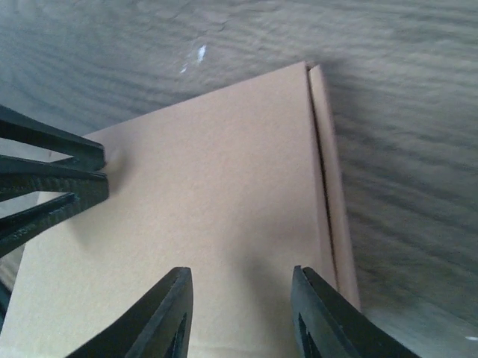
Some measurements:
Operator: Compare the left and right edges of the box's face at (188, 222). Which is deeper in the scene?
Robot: left
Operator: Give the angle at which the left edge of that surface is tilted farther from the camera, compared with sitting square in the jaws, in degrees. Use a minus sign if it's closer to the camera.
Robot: 26
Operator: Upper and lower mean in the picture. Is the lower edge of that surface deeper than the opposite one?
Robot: no
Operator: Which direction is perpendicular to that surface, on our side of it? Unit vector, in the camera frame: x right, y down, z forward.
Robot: [-0.45, -0.26, -0.85]
